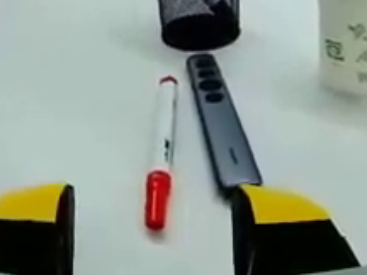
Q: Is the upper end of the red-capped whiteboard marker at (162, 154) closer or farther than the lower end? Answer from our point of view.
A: farther
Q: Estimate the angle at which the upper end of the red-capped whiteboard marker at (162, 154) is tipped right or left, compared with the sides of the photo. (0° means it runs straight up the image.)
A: 6° right
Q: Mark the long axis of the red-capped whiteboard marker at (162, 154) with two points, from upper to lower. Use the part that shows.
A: (169, 77) and (154, 230)
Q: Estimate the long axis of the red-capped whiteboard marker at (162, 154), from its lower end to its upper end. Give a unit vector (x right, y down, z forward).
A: (0.02, -0.68, 0.73)
